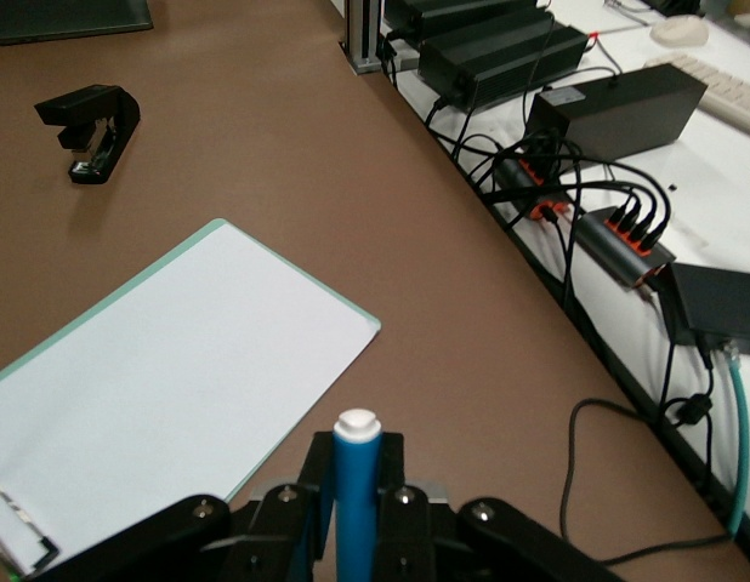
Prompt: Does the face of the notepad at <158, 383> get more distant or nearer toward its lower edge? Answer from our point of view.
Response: nearer

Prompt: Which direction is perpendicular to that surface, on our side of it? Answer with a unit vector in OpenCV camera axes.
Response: [0.05, -0.60, -0.80]

